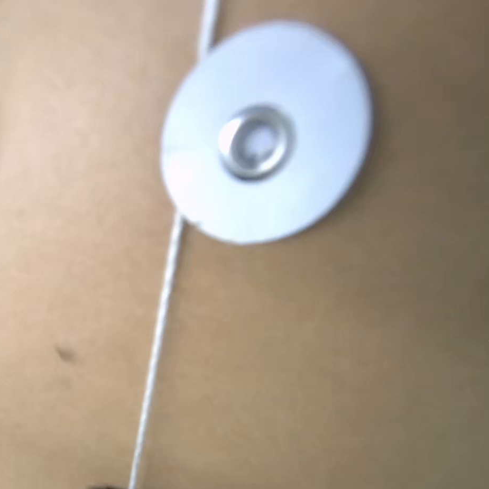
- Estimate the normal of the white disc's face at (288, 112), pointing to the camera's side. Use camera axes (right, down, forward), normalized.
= (-0.06, 0.17, -0.98)
